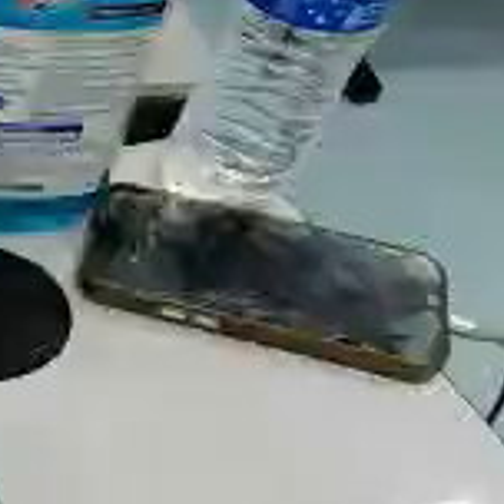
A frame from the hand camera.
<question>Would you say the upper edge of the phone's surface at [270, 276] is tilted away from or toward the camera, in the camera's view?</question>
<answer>Away.</answer>
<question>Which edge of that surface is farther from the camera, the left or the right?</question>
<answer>Right.</answer>
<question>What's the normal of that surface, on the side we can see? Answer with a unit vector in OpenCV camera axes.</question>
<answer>x=0.38, y=-0.72, z=-0.58</answer>
